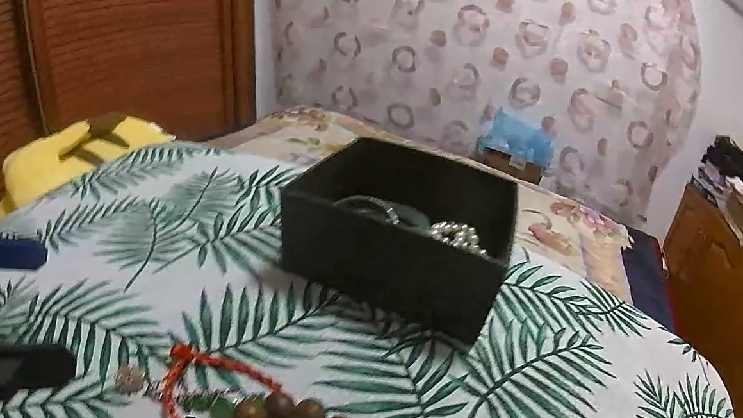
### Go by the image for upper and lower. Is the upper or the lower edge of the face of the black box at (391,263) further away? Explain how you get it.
Normal (right, down, forward): [-0.37, 0.42, -0.83]
Result: lower

